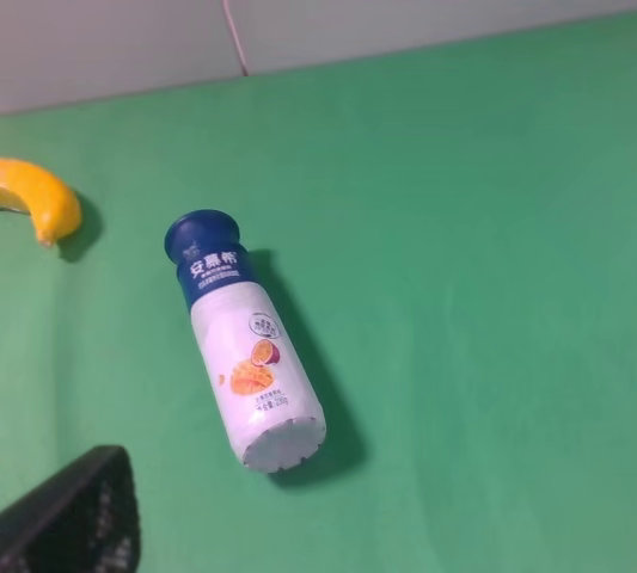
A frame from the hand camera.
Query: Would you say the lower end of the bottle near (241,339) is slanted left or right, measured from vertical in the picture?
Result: Right.
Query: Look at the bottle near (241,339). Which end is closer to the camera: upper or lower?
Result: Lower.
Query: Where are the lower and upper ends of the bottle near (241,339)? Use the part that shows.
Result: (294,465) and (188,213)
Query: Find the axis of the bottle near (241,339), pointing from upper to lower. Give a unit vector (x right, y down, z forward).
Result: x=0.37, y=0.67, z=-0.64
